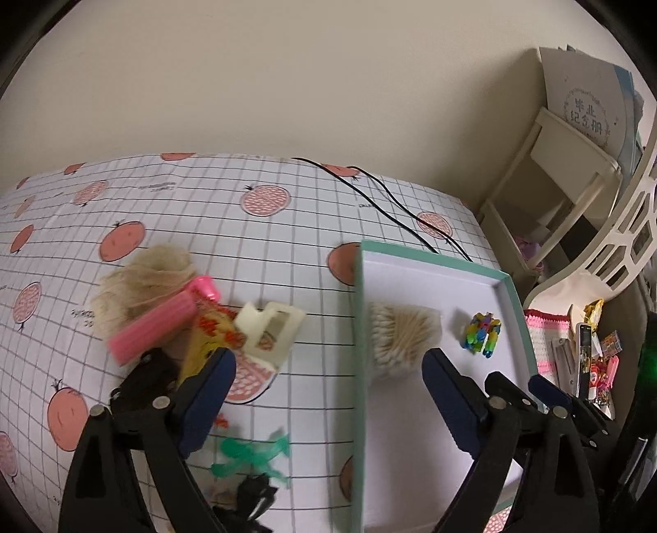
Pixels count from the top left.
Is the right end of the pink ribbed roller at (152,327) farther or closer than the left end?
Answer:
Farther.
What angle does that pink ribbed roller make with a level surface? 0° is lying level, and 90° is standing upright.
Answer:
13 deg.
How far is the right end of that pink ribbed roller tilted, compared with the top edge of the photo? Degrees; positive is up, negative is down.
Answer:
37
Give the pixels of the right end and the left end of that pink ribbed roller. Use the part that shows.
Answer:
(193,298) and (114,357)
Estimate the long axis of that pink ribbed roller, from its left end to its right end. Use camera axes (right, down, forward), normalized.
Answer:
[0.47, -0.43, 0.77]
